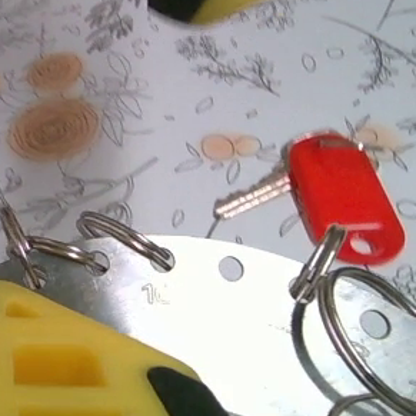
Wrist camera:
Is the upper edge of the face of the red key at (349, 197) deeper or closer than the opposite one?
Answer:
deeper
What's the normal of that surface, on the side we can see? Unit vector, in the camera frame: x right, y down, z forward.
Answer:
(0.00, -0.55, -0.83)
